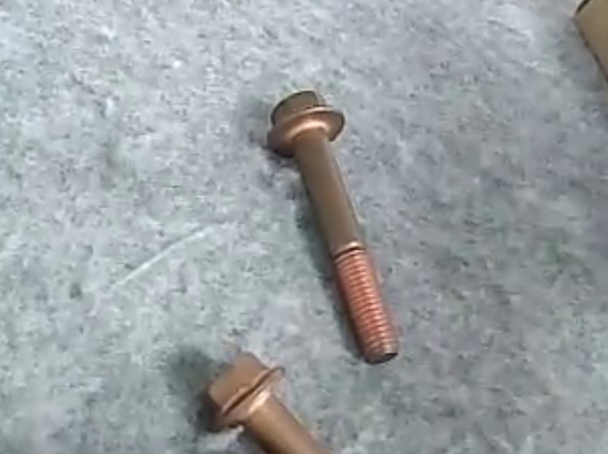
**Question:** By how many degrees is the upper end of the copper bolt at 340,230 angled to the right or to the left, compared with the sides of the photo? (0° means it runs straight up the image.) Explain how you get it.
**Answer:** Ends: upper 292,94; lower 386,360
Result: 19 degrees to the left

